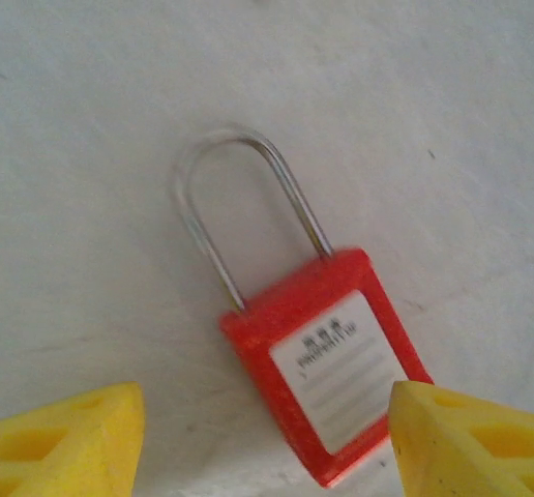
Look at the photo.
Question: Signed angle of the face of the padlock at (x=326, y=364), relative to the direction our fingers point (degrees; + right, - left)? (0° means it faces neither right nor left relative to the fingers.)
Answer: 18

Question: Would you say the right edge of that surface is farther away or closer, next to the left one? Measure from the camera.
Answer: Farther away.

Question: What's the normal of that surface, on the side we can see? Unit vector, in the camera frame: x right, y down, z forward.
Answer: [0.29, -0.01, -0.96]

